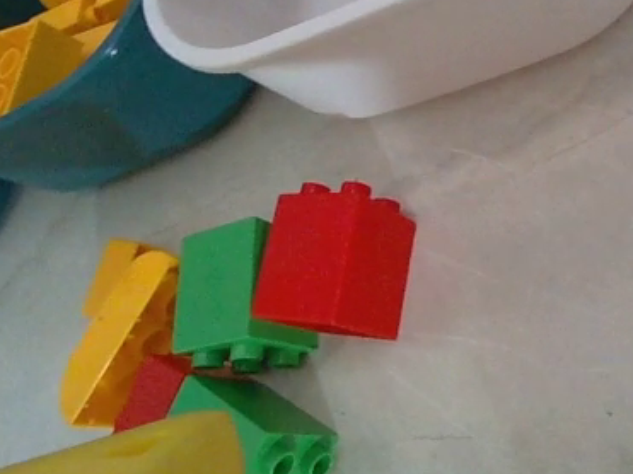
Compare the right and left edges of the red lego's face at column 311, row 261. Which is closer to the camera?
right
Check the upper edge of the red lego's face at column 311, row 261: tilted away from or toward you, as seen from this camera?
away
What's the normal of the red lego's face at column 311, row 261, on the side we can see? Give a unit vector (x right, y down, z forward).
(-0.62, -0.27, -0.73)
